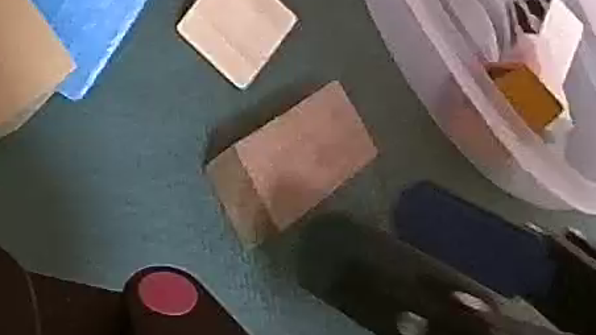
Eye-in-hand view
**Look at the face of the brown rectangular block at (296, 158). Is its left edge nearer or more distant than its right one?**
nearer

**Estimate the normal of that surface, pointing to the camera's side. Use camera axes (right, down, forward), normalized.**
x=0.69, y=-0.39, z=-0.62

